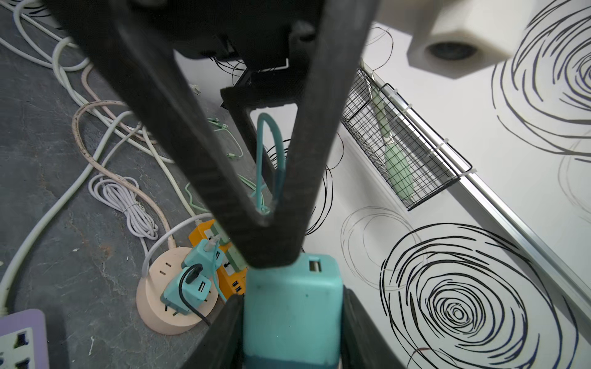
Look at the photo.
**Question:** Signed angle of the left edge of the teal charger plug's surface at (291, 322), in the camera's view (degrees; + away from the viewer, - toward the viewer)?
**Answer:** 1

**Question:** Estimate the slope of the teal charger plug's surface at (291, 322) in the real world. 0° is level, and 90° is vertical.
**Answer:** 65°

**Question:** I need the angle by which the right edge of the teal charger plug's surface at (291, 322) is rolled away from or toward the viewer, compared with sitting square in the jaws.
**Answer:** 2° toward

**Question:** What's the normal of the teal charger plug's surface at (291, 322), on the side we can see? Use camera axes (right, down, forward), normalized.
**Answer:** [0.01, -0.09, -1.00]

